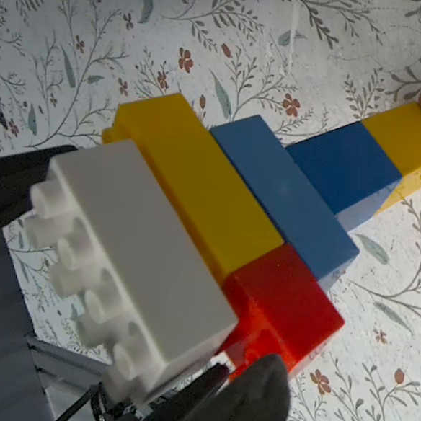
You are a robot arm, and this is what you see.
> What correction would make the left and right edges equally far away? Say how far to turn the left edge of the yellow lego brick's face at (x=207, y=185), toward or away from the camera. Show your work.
Normal (right, down, forward): [0.22, -0.43, -0.87]
Result: Turn it 15° away from the camera
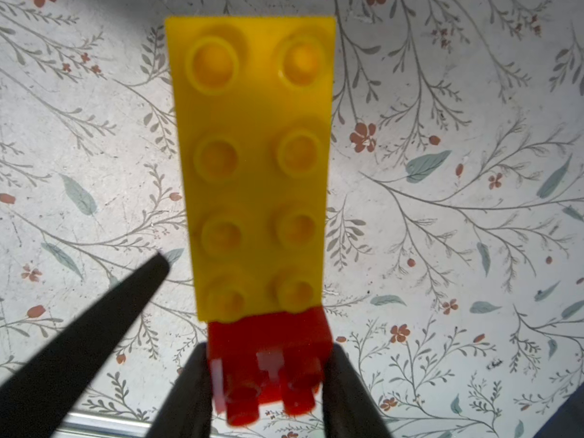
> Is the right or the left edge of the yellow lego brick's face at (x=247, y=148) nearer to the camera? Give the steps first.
Normal (right, down, forward): [0.34, 0.43, -0.84]
Result: The left edge
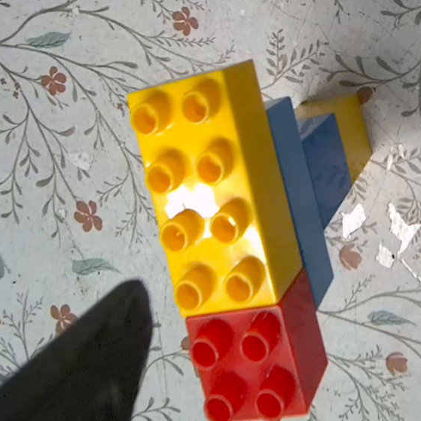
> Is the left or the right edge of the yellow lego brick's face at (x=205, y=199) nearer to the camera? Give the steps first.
Normal (right, down, forward): [-0.46, 0.36, -0.81]
Result: The right edge
